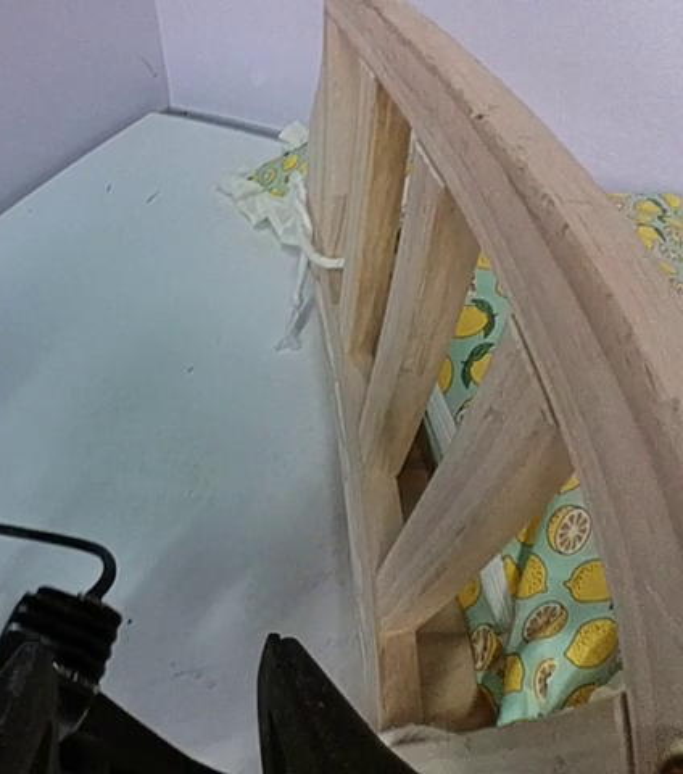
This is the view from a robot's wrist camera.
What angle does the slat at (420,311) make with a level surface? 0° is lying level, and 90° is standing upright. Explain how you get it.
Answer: Ends: lower (376,467); upper (451,151)
Axis, upper to lower (right, down, forward): (-0.10, 0.62, 0.78)
Up: (0.13, -0.60, -0.79)
Result: 88°
